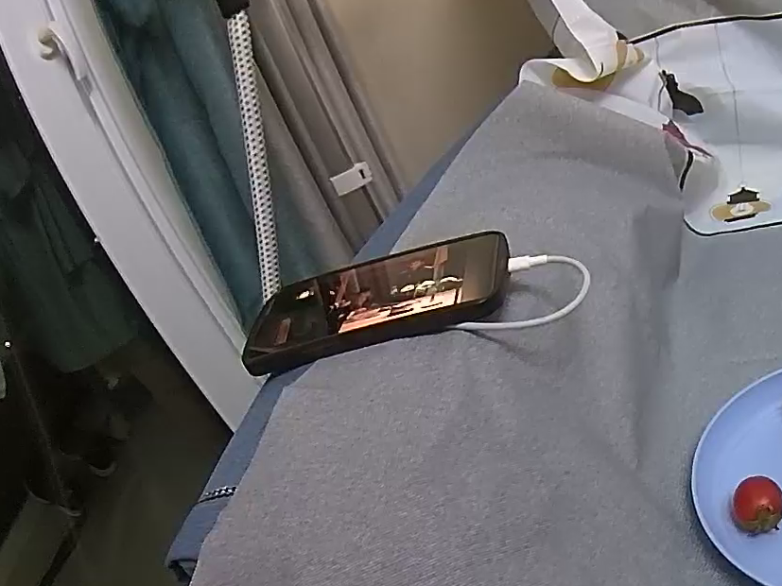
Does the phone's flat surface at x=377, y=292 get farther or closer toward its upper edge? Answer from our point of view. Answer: farther
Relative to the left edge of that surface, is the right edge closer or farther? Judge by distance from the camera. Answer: closer
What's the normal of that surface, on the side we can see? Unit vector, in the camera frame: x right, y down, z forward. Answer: (-0.35, -0.80, -0.49)
